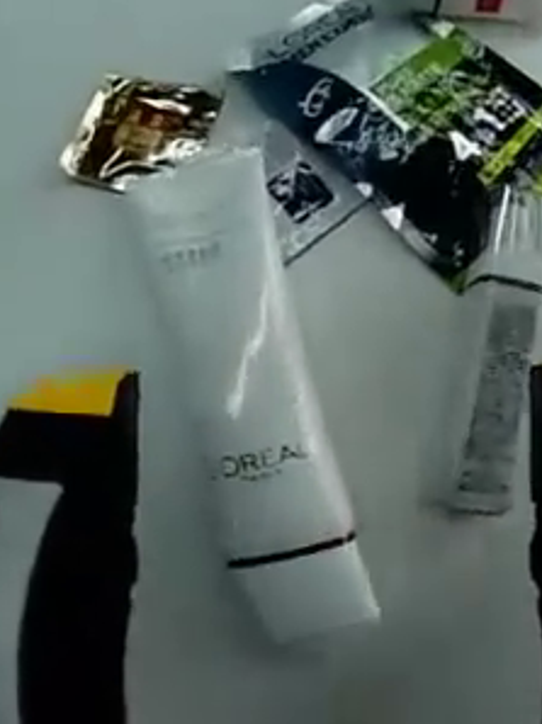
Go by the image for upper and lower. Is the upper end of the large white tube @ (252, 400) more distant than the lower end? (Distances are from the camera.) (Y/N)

Y

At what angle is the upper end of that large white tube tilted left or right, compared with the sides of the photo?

16° left

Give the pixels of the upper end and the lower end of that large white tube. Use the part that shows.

(195, 156) and (333, 631)

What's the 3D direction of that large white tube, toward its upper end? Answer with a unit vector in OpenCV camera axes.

(-0.25, -0.93, 0.28)

